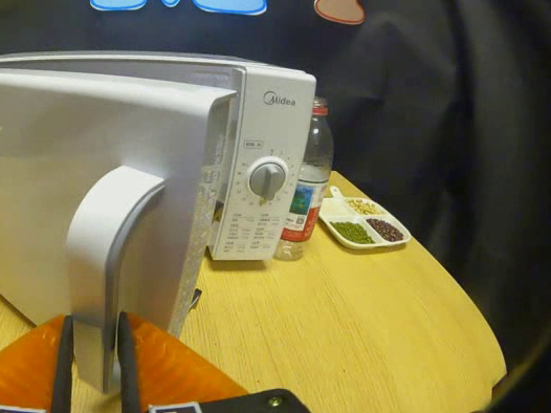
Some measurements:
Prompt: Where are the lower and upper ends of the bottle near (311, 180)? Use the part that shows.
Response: (287, 261) and (326, 98)

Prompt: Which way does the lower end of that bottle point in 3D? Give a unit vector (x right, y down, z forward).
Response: [-0.20, 0.91, 0.36]

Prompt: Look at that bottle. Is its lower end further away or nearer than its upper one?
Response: further away

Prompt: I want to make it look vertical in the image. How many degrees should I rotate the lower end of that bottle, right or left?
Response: turn it 13 degrees right

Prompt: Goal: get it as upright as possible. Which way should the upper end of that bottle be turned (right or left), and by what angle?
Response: turn it 2 degrees right

